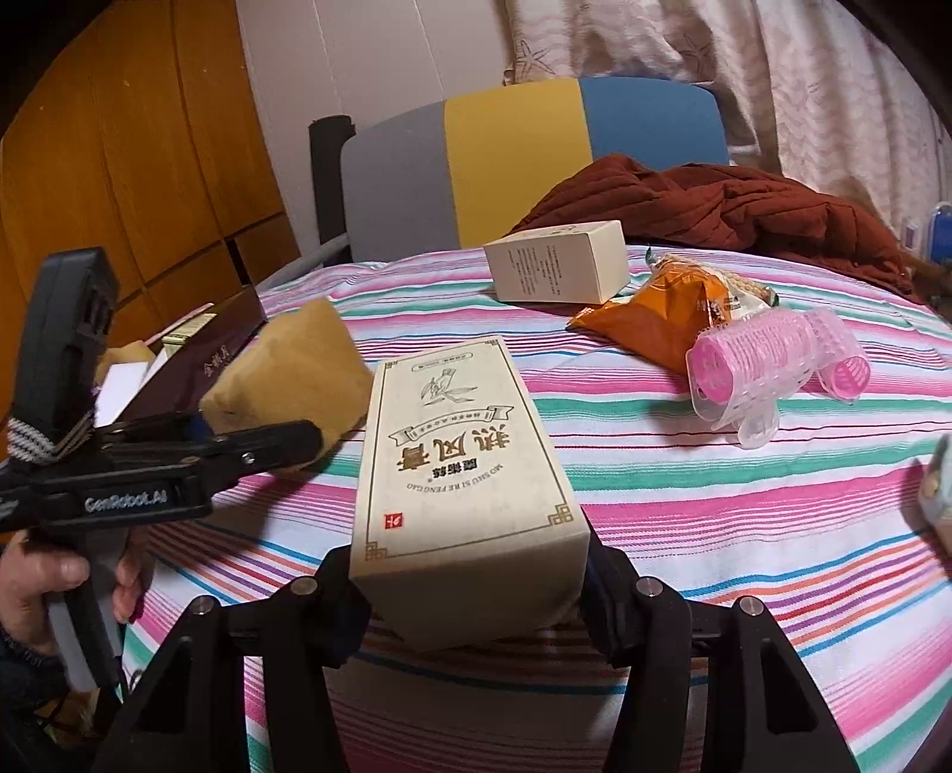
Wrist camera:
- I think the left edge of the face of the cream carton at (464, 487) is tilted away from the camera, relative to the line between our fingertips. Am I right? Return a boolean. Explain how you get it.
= Normal (right, down, forward): x=-0.14, y=-0.80, z=-0.59
Line between the fingertips: x=1.00, y=0.00, z=0.01
Result: True
